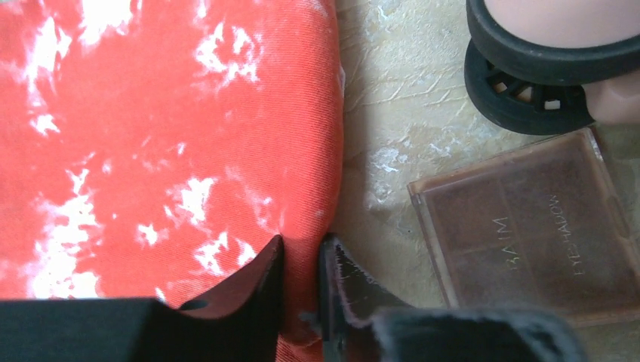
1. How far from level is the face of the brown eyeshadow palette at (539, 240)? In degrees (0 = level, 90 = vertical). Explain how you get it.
Normal (right, down, forward): x=-0.41, y=0.02, z=-0.91
Up: x=-0.46, y=-0.01, z=-0.89
Result: 4 degrees
